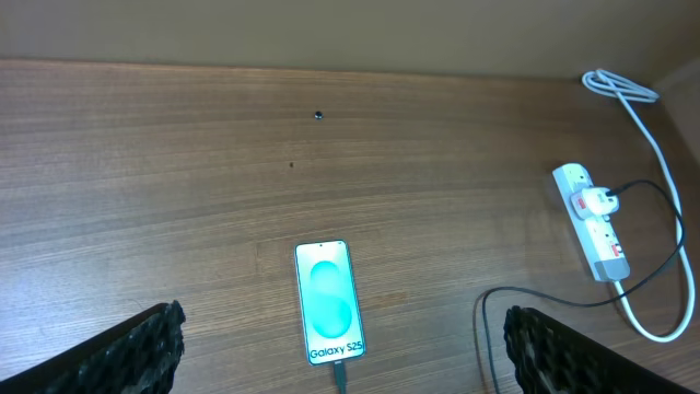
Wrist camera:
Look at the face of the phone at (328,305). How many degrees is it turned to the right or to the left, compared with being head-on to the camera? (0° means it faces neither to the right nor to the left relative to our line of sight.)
To the right by 10°
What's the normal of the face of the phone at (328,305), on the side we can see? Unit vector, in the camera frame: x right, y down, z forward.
(0.22, -0.38, -0.90)
